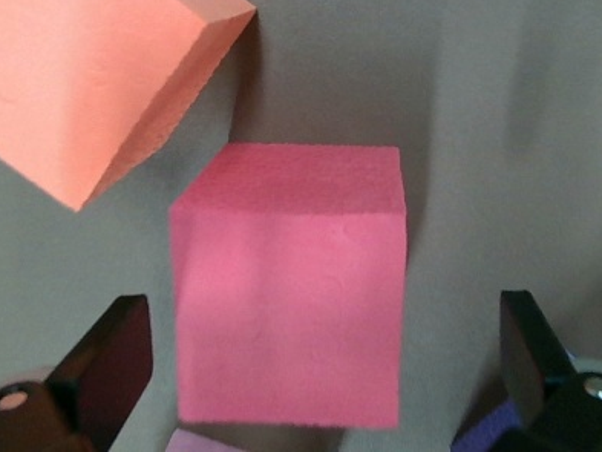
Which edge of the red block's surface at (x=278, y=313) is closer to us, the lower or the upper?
The upper edge
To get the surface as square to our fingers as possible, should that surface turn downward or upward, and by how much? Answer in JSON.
{"turn": "up", "degrees": 3}
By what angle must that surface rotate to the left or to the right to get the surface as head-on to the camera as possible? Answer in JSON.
{"turn": "right", "degrees": 6}
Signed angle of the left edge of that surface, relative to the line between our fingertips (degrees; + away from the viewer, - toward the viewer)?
-1
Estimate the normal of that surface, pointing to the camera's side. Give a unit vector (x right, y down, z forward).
[-0.07, 0.38, -0.92]
